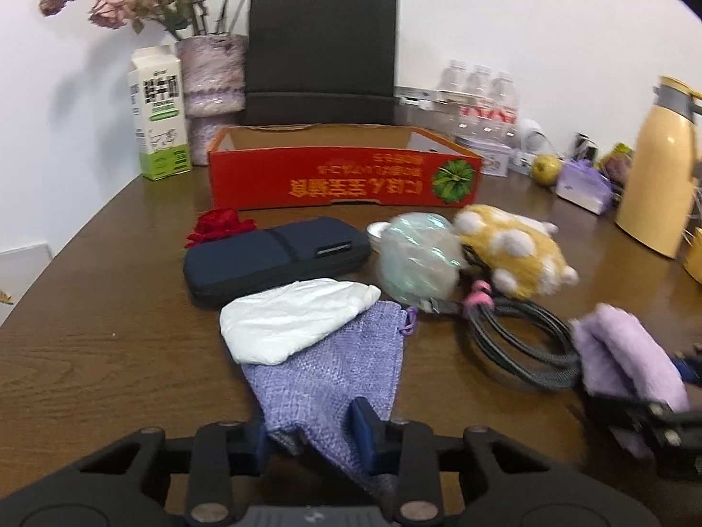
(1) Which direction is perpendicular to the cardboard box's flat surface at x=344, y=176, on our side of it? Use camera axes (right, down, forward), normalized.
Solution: [0.23, 0.53, -0.81]
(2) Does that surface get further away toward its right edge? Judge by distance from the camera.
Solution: Yes.
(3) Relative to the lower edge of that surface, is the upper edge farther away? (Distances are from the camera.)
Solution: No.
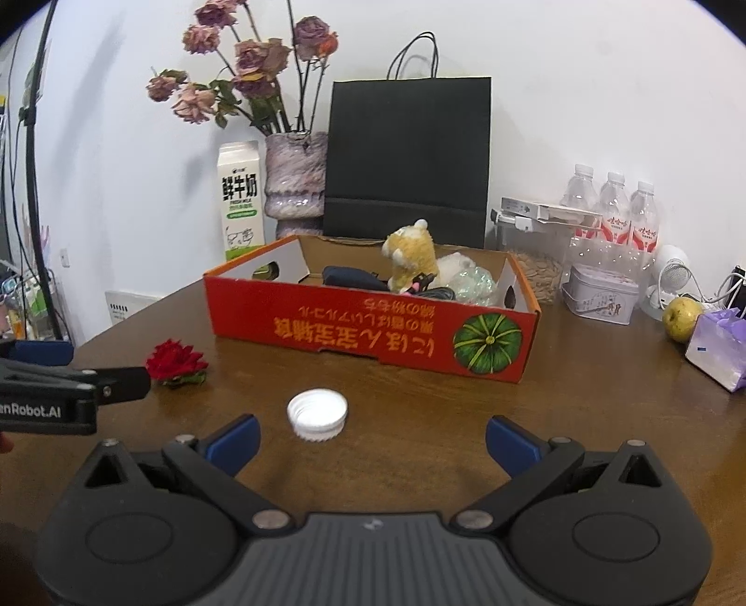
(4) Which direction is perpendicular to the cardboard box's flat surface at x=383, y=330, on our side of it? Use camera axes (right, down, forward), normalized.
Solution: [-0.26, 0.40, -0.88]
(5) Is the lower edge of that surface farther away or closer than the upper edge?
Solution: Farther away.
